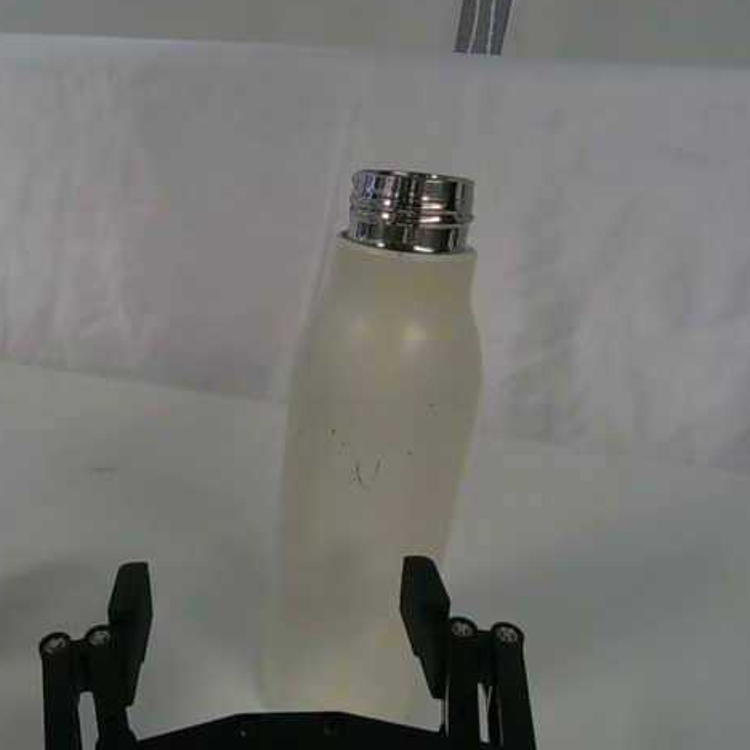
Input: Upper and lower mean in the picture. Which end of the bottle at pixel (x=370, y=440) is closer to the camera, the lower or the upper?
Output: upper
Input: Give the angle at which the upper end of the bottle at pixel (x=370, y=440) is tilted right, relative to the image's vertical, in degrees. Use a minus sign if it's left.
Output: 11
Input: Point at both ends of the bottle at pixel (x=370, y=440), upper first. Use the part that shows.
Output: (x=420, y=173) and (x=316, y=722)
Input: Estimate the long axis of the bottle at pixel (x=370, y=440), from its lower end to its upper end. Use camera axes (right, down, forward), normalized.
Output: (0.17, -0.95, -0.27)
